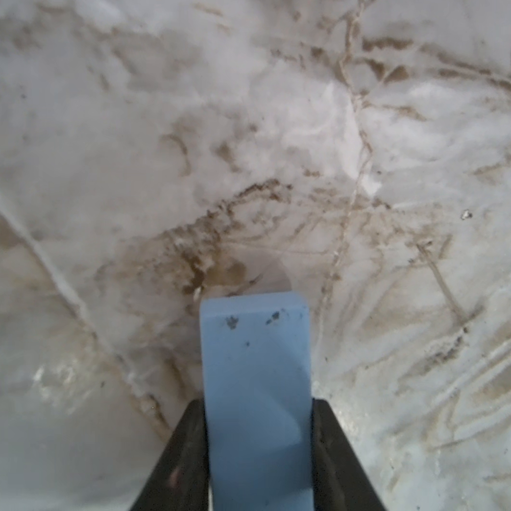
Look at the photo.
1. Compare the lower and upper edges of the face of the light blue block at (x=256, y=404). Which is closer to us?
upper
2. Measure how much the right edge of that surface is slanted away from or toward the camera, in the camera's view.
away by 7 deg
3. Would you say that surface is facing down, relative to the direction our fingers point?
no
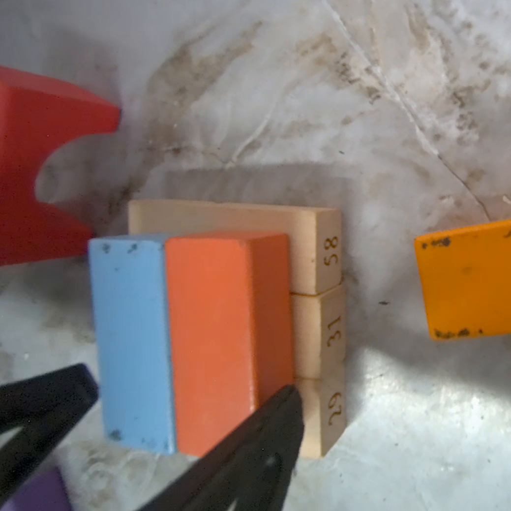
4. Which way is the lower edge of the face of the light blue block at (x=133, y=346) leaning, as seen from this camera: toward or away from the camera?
away
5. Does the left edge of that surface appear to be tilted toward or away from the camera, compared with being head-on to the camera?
away
